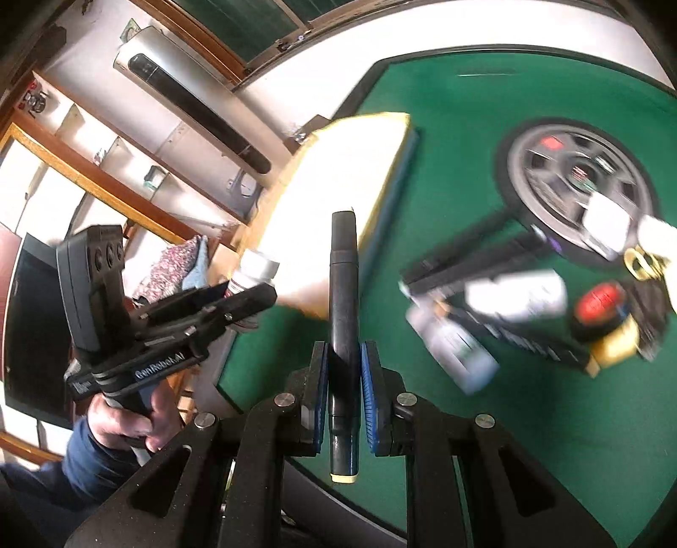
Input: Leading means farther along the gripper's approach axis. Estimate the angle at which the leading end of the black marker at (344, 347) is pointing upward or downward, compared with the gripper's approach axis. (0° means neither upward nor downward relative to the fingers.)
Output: 60 deg upward
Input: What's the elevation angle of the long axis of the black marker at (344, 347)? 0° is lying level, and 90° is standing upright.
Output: 9 deg
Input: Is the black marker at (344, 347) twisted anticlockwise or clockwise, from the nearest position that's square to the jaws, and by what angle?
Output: 0 deg
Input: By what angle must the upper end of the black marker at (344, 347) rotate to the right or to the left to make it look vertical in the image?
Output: 0 deg
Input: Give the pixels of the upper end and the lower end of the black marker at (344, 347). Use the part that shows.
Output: (344, 210) and (344, 483)
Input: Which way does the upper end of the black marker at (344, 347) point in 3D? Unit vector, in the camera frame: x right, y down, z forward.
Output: (0.00, -0.95, 0.30)
